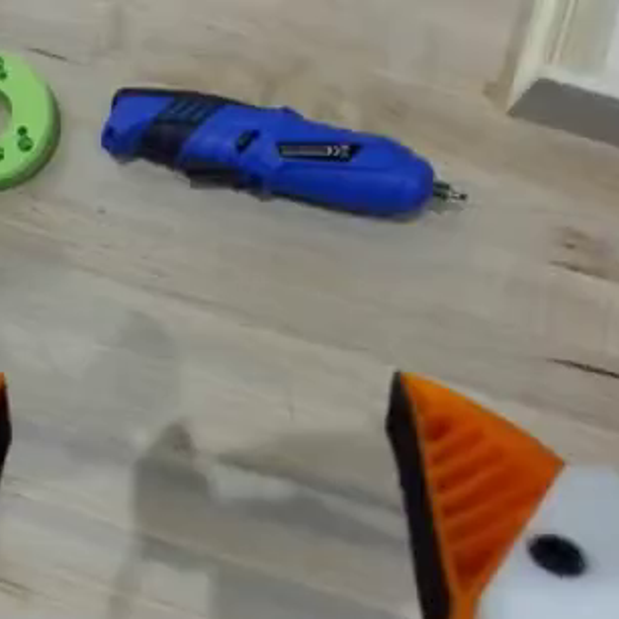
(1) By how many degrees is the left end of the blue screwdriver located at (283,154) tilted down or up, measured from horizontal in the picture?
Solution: Up by 13°
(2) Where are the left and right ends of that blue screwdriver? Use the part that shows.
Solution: (106,113) and (466,197)
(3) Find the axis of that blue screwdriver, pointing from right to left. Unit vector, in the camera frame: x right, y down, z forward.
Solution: (-0.97, -0.25, -0.04)
